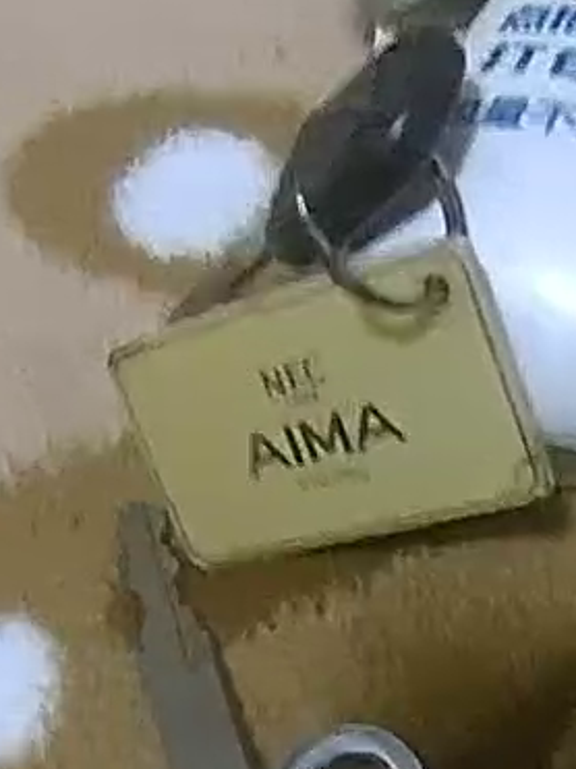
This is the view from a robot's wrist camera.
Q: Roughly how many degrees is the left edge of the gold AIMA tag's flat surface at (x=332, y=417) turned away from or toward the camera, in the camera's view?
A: 31 degrees away
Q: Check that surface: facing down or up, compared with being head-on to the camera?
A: Down
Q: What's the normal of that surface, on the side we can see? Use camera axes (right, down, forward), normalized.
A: x=-0.53, y=0.20, z=-0.83
